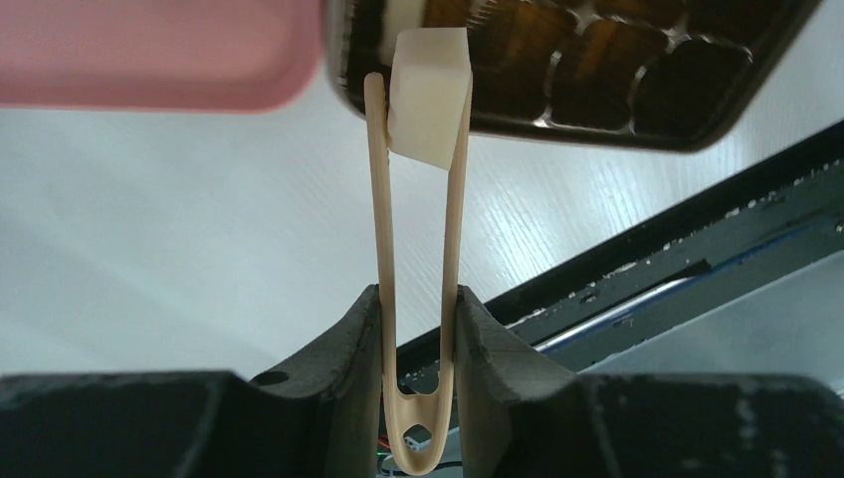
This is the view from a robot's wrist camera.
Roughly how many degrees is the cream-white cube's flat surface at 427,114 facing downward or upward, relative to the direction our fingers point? up by 3 deg
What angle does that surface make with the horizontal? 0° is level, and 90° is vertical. 15 deg
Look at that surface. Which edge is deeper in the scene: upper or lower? lower
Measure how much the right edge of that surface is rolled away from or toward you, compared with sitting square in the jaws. toward by 3 deg
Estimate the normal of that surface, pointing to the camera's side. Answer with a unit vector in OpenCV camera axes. (-0.05, 0.73, -0.68)
